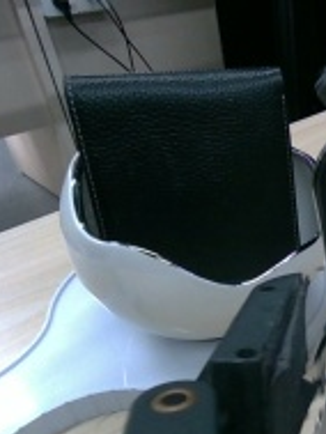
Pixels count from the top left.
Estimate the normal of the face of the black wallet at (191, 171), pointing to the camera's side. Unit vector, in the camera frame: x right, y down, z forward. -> x=-0.01, y=0.20, z=-0.98
